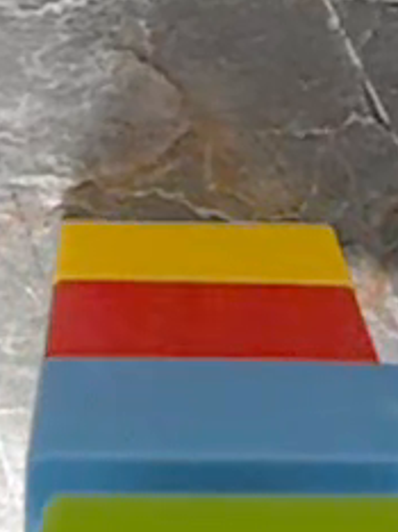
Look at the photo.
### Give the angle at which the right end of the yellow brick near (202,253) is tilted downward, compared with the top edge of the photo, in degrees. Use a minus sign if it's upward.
1

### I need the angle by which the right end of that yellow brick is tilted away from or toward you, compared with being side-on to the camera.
away by 5 degrees

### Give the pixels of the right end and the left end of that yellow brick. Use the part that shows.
(346,255) and (58,250)

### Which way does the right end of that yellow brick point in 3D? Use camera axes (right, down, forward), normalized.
[1.00, 0.02, 0.09]

